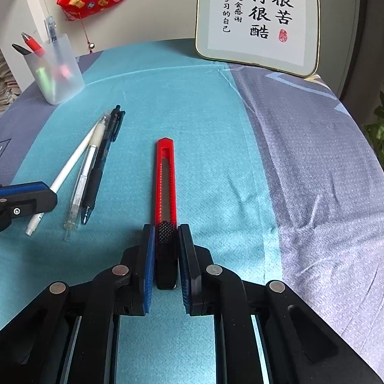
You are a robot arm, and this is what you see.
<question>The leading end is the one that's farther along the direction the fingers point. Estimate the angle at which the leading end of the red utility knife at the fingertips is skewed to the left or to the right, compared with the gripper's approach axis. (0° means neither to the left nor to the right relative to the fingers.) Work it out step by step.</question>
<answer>Ends: upper (164,138); lower (167,289)
Axis, lower to upper (right, down, forward): (-0.09, -0.83, 0.56)
Fingers: (-0.12, -0.32, 0.94)
Result: 1° left</answer>
